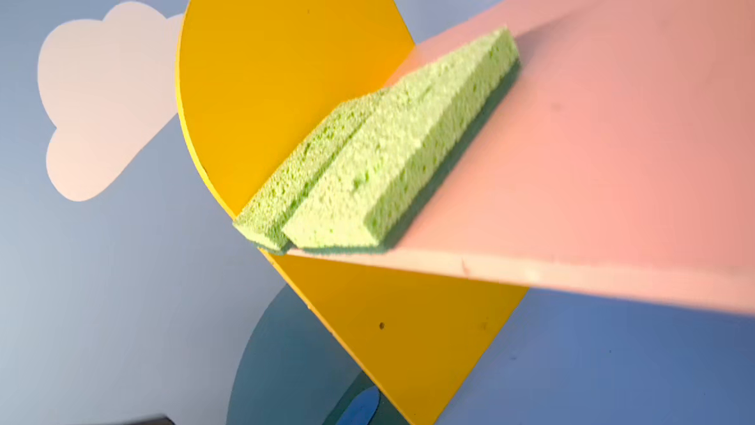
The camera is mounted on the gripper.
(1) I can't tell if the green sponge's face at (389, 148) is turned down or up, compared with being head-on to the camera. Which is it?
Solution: up
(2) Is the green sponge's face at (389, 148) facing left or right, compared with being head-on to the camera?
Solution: left
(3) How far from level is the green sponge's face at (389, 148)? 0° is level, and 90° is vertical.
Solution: 1°
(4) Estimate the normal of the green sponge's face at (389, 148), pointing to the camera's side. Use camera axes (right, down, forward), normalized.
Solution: (-0.55, -0.72, -0.42)
